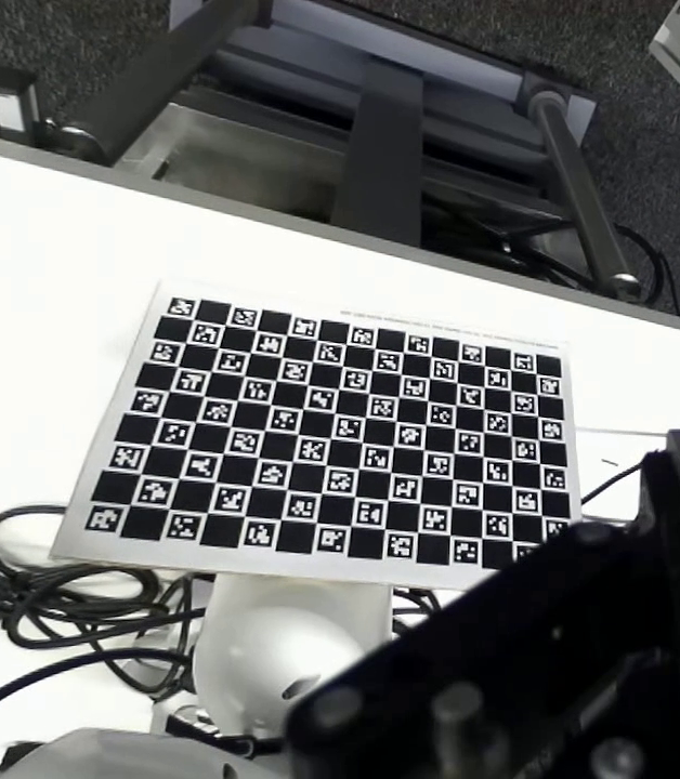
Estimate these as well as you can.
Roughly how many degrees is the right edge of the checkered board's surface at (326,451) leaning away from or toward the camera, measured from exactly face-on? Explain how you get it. Normal (right, down, forward): (0.07, -0.60, -0.79)
Result: Away by 4 degrees
